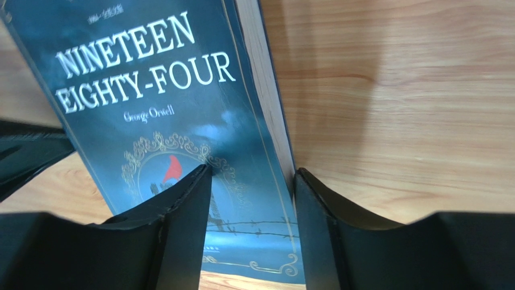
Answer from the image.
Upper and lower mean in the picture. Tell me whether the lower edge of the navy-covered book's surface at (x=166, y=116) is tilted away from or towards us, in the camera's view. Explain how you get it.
Normal (right, down, forward): [-0.26, 0.43, -0.86]
Result: away

